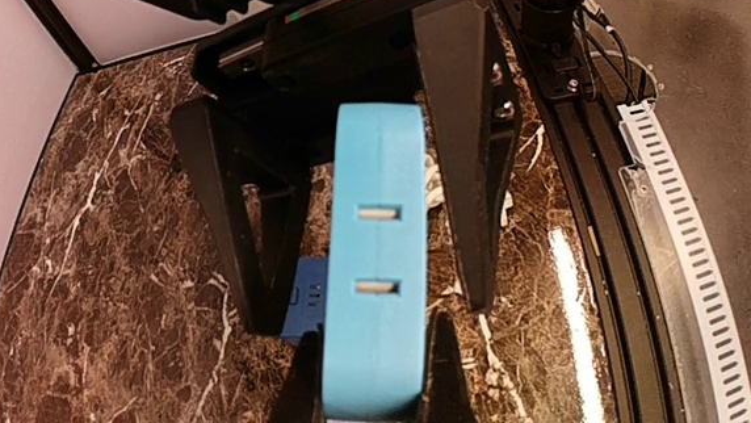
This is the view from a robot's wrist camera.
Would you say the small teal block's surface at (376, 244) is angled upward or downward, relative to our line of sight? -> up
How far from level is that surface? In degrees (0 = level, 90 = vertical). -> 18 degrees
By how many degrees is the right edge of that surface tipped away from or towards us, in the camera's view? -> away by 2 degrees
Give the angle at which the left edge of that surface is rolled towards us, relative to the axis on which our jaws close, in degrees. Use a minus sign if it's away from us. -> -4
